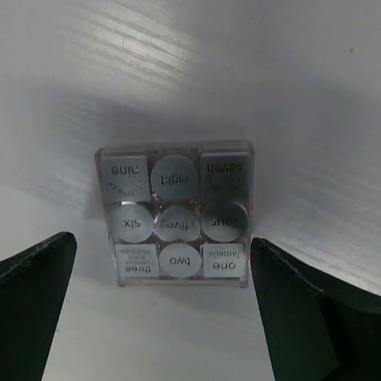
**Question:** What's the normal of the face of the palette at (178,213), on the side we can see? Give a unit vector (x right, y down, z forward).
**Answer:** (-0.06, 0.44, -0.90)

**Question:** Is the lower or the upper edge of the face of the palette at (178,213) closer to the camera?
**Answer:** upper

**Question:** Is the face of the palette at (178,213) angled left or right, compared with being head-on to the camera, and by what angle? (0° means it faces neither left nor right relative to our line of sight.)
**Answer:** 6° left

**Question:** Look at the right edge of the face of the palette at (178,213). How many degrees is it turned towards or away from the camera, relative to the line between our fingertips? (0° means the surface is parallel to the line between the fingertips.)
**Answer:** 6° towards

